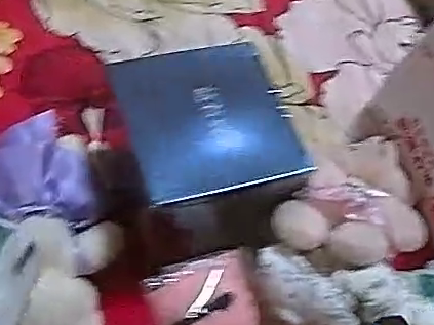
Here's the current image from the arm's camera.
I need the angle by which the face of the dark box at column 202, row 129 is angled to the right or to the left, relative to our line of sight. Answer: To the right by 13°.
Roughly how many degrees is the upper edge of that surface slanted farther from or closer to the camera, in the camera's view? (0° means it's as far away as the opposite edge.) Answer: Farther from the camera by 34°.
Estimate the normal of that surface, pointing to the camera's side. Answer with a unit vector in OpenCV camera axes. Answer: x=0.21, y=-0.51, z=-0.84
